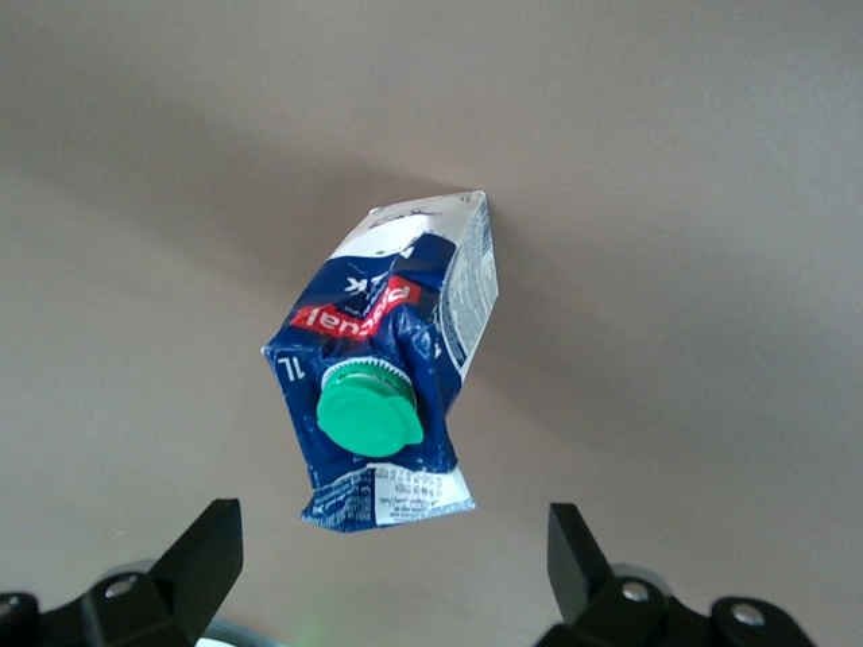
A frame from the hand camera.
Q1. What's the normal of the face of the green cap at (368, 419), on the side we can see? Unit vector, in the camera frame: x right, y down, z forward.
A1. (-0.24, 0.55, -0.80)

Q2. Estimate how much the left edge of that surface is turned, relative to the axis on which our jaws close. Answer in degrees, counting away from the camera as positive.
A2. 14

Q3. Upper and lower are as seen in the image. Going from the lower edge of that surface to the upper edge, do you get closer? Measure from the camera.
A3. Yes

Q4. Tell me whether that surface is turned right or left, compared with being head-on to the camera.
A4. Left

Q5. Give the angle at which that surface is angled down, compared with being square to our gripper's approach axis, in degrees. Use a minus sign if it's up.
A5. 28

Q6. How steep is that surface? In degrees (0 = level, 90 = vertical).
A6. 10°

